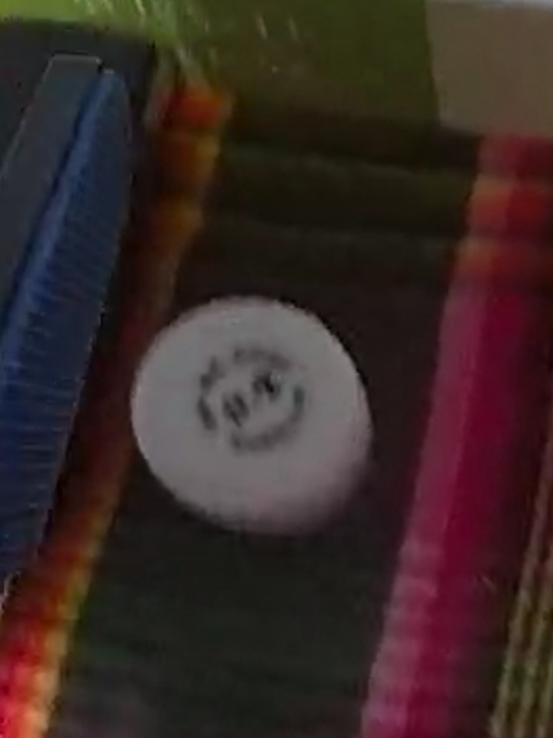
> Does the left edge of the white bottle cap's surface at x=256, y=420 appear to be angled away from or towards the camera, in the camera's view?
away from the camera
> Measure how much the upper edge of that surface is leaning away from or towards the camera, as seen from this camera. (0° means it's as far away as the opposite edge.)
16° away from the camera
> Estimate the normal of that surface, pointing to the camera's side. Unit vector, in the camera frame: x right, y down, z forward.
[-0.17, -0.31, -0.94]
